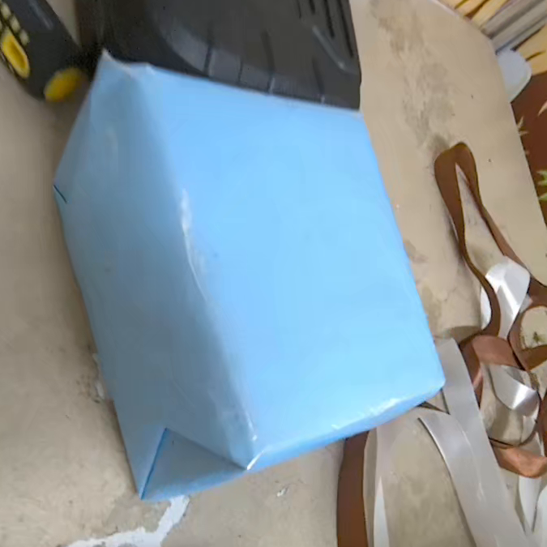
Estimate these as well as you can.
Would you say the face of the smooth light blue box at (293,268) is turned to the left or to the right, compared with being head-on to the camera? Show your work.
Normal (right, down, forward): x=0.63, y=-0.34, z=-0.69
Result: Right
